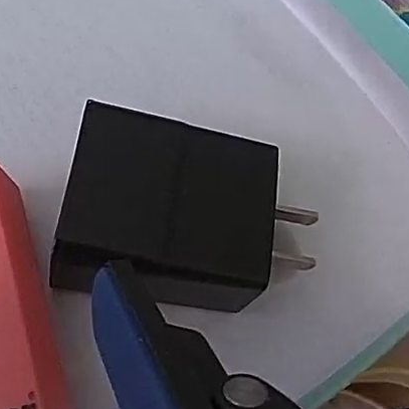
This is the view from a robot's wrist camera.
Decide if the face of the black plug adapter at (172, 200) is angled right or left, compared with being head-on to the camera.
right
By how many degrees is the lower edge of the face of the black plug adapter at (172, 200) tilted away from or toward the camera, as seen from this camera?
22° toward the camera
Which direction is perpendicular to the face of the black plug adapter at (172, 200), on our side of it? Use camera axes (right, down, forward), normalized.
[0.27, -0.36, -0.89]
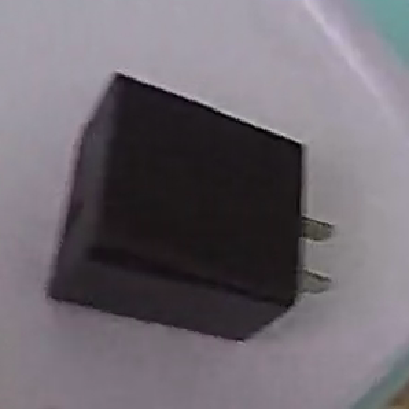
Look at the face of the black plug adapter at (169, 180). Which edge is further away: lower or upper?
the upper edge
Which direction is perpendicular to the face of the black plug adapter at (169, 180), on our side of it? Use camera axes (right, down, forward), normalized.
[0.48, -0.37, -0.80]
